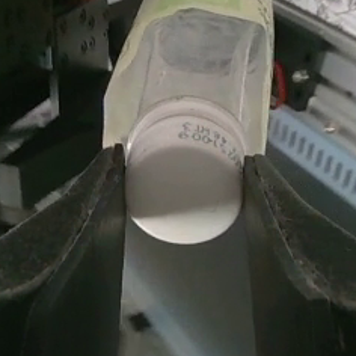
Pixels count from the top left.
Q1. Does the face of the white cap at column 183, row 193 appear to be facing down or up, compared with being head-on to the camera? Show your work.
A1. Normal (right, down, forward): (-0.07, 0.49, -0.87)
Result: Down

